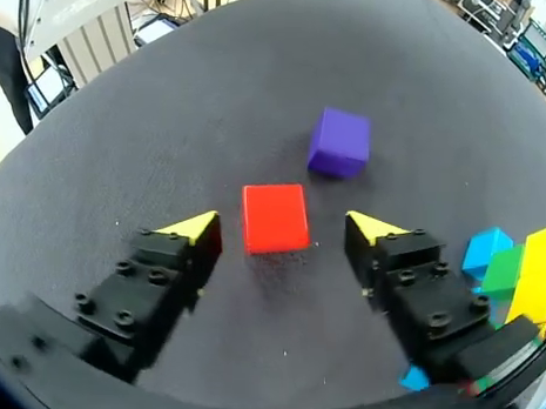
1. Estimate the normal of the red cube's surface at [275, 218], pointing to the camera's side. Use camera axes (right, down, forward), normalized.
(0.11, -0.21, -0.97)
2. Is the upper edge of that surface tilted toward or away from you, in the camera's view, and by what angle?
9° away
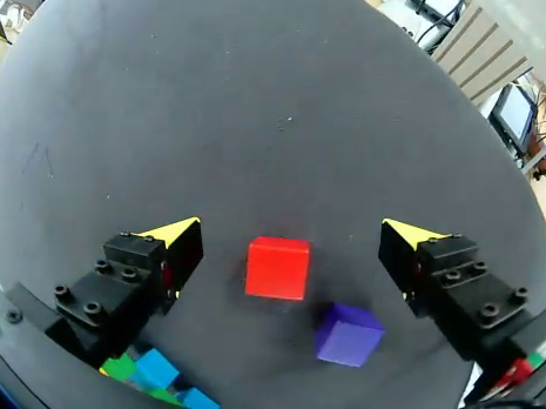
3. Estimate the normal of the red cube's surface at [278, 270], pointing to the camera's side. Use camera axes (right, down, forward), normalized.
(-0.09, 0.02, -1.00)
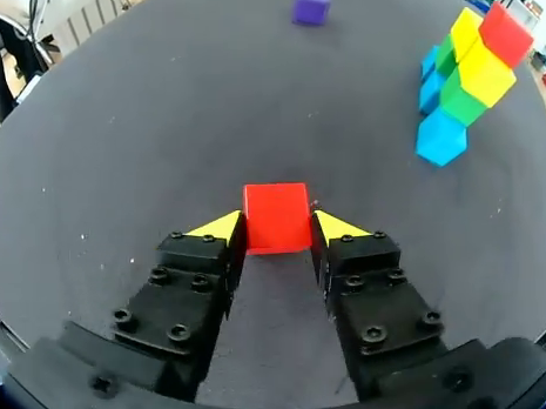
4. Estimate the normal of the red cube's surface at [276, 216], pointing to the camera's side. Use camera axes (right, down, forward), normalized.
(0.06, -0.33, -0.94)
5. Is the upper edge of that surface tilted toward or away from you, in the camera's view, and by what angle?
16° away
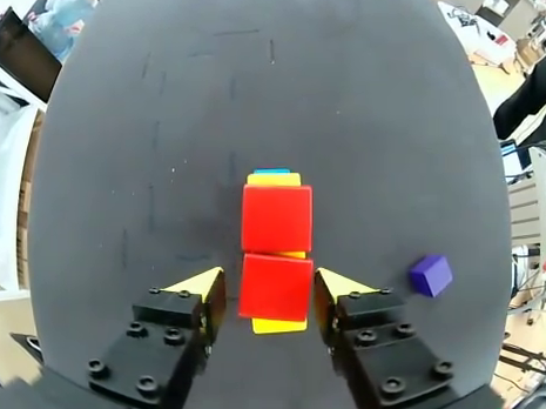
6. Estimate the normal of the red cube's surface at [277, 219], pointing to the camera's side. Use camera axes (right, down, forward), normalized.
(0.02, -0.04, -1.00)
